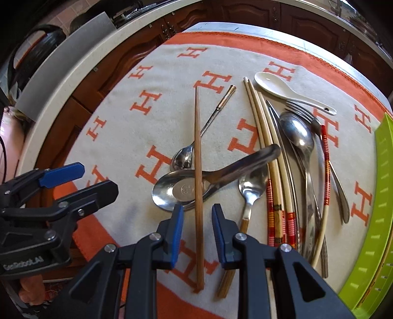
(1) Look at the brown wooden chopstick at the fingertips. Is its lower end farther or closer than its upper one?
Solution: Closer.
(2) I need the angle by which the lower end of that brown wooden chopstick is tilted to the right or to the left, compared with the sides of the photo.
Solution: 1° right.
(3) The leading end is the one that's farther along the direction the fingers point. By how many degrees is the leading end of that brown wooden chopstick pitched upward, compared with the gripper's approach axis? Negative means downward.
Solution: 55
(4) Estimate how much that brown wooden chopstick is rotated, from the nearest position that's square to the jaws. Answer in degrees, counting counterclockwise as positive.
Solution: 1
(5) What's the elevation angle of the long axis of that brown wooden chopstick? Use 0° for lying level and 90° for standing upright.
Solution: 2°.
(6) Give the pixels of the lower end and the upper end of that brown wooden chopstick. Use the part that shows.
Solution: (200, 290) and (196, 86)
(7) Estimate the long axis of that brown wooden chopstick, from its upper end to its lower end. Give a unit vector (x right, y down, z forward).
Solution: [0.02, 0.91, -0.41]
